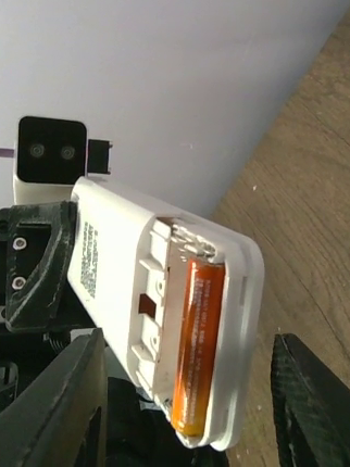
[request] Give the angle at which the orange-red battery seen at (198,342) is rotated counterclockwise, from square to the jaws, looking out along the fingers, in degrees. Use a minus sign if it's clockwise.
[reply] -8
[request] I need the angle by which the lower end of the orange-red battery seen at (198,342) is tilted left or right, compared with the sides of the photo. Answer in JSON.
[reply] {"direction": "left", "degrees": 8}
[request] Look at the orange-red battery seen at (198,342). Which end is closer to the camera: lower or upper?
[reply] upper
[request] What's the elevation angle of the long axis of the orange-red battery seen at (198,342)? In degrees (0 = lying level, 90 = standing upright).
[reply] 16 deg
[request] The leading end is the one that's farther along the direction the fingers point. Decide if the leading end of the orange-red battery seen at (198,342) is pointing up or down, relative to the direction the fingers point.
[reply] up
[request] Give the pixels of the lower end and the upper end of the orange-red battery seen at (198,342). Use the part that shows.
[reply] (185,434) and (209,260)
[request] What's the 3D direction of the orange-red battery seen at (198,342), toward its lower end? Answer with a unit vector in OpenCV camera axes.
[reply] (-0.12, 0.97, 0.21)
